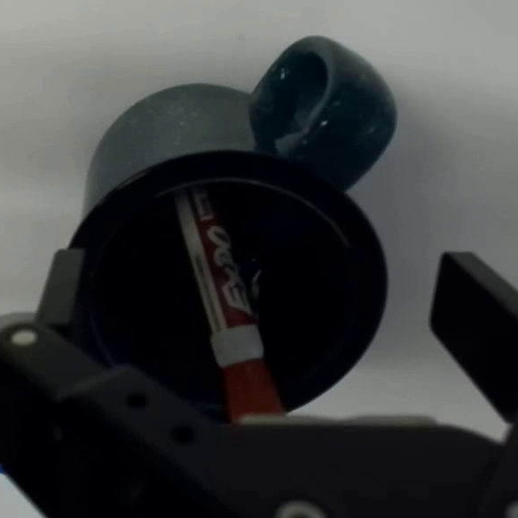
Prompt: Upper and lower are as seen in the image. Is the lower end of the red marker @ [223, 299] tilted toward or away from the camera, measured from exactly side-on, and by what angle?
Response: 10° toward

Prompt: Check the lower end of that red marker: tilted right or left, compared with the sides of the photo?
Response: right

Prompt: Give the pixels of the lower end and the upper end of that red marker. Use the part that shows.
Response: [259, 419] and [190, 187]

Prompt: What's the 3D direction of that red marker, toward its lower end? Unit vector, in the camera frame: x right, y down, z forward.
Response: (0.29, 0.93, -0.21)

